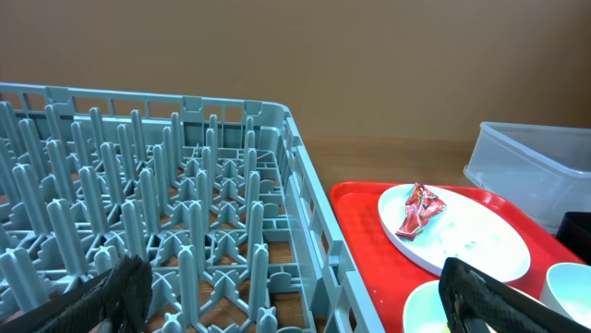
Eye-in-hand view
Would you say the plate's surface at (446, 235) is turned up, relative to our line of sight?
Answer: yes
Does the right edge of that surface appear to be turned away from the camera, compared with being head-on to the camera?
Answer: yes
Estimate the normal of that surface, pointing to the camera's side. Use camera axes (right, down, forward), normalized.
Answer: [0.14, -0.85, -0.50]
